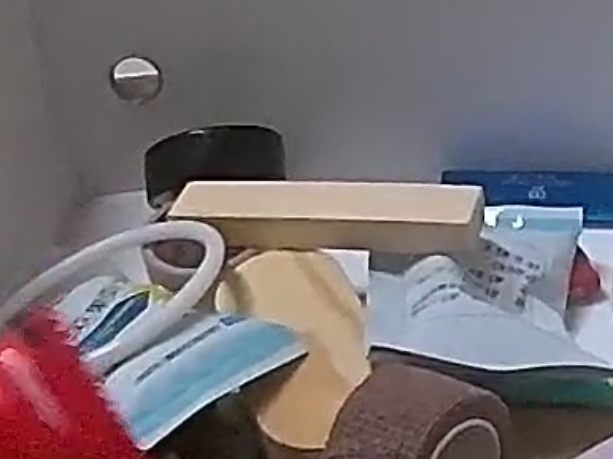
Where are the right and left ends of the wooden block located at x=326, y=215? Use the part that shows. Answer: x=481, y=225 and x=172, y=208
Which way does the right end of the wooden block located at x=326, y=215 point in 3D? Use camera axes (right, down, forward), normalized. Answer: [0.92, 0.07, -0.39]
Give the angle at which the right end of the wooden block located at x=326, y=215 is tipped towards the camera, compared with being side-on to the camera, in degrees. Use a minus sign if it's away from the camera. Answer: 23
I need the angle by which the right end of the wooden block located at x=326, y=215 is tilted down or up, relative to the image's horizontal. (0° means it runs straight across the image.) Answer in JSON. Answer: {"direction": "down", "degrees": 3}
